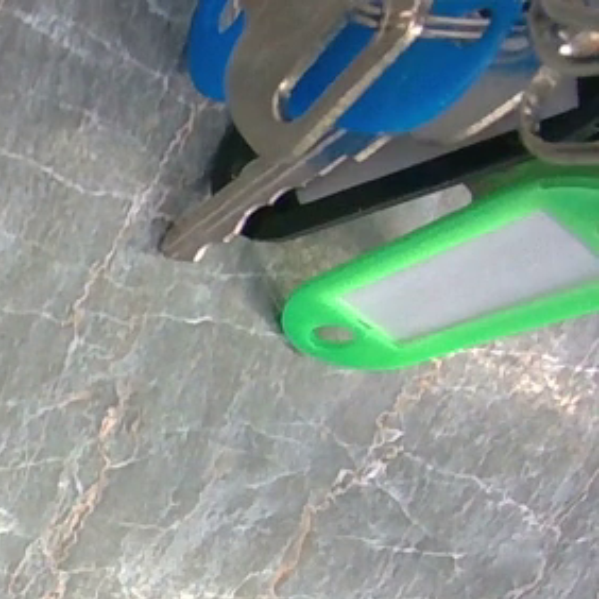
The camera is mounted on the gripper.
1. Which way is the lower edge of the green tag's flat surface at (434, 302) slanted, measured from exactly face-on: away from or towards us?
Away
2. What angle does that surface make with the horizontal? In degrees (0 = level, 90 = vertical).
54°
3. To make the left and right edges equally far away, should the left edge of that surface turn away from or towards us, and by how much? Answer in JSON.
{"turn": "towards", "degrees": 4}
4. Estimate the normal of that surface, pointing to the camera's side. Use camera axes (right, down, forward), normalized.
(-0.09, 0.78, -0.62)
